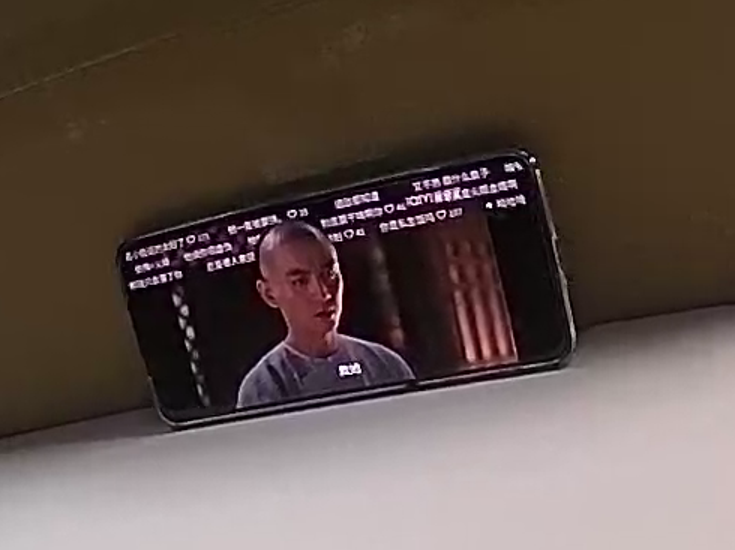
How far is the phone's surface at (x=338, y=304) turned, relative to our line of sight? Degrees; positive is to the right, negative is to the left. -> -20
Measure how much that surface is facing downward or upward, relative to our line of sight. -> 10° down
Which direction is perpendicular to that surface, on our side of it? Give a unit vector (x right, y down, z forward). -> x=-0.31, y=0.13, z=-0.94
